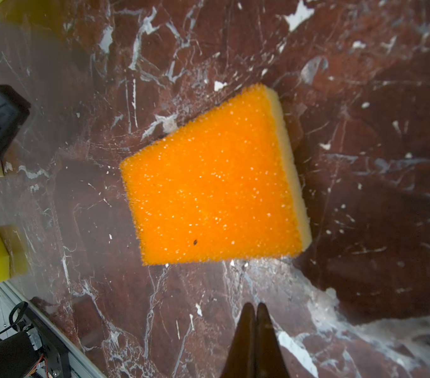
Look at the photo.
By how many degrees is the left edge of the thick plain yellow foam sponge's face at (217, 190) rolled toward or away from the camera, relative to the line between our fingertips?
Away from the camera by 30 degrees
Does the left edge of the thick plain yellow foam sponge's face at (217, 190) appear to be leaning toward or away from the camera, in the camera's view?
Away from the camera
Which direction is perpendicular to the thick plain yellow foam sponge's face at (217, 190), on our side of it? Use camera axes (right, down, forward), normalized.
[-0.64, 0.13, -0.76]
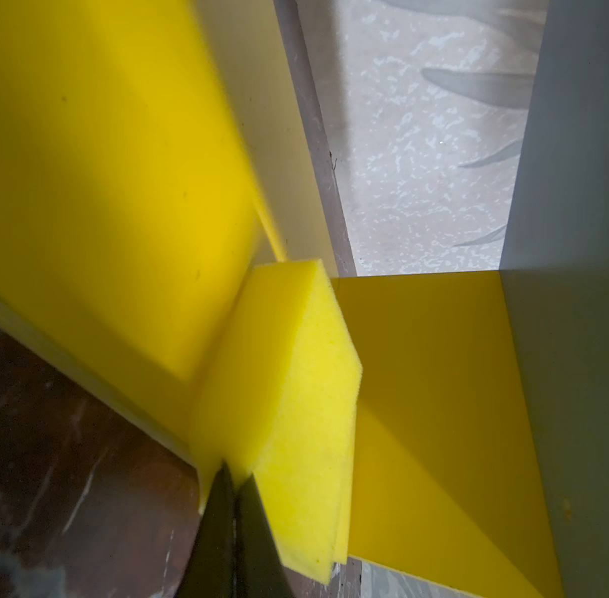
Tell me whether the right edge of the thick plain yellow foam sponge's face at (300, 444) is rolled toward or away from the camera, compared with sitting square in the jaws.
Away from the camera
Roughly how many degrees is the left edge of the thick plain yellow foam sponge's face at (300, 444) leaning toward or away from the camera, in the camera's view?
Toward the camera by 60 degrees
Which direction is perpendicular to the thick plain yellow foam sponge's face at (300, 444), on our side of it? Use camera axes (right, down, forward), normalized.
[0.87, -0.09, -0.49]
